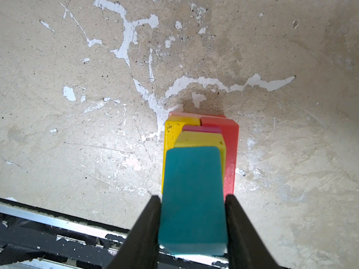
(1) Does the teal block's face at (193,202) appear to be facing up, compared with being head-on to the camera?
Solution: yep
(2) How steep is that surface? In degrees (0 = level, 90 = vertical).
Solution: 47°
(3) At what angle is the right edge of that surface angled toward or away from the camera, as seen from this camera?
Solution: 0°
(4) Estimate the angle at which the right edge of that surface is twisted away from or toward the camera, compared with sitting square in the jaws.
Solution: 1° toward the camera
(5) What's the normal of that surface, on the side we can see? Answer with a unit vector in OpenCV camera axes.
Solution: (-0.05, -0.56, -0.83)
